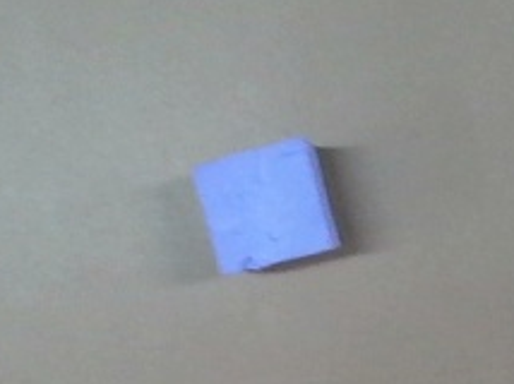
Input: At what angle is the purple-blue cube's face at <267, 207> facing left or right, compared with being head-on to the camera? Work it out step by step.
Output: Normal (right, down, forward): [-0.15, -0.04, -0.99]
Result: left by 8°
